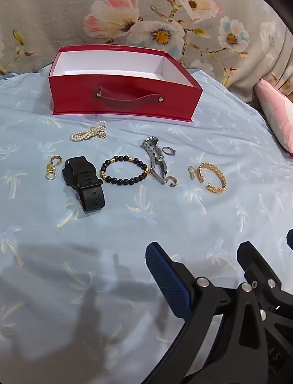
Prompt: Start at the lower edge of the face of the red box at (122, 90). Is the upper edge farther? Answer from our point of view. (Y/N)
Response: N

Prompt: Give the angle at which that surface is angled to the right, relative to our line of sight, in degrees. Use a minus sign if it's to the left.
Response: 9

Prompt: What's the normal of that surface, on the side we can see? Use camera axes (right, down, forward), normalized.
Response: x=0.13, y=0.87, z=-0.48

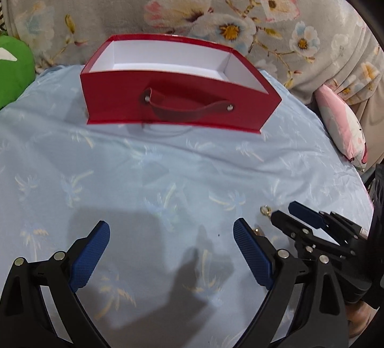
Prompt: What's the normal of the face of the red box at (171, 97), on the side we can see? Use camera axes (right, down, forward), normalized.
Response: x=0.15, y=0.87, z=-0.47

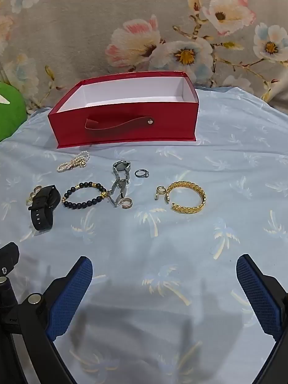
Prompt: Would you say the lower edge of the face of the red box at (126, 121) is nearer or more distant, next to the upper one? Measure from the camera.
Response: more distant

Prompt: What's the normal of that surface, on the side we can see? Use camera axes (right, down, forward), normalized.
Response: x=-0.04, y=0.77, z=-0.63

